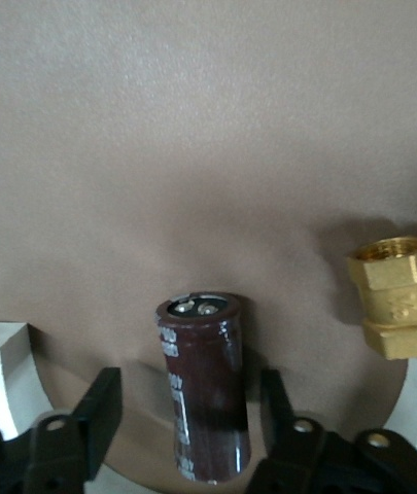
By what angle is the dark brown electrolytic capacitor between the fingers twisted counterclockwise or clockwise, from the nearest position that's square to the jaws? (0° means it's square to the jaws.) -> CCW by 6 deg.
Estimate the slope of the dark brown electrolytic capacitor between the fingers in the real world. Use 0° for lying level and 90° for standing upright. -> 3 deg.
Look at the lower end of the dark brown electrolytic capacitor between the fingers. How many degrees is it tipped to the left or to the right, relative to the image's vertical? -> Right by 8 deg.
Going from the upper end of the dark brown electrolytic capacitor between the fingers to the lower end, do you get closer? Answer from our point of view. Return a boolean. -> False
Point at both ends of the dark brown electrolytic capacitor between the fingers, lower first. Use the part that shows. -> x=218, y=482 and x=193, y=293
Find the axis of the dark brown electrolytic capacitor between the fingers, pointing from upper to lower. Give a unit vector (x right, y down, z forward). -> [0.12, 0.98, 0.17]
